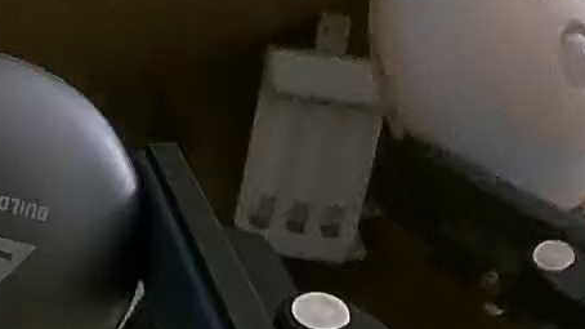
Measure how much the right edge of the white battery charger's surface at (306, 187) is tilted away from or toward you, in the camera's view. away from me by 8°
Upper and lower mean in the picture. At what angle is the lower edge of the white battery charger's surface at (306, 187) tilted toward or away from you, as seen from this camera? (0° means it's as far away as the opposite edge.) away from me by 14°
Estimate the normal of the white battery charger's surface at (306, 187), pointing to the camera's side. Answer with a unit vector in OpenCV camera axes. (0.11, 0.21, -0.97)
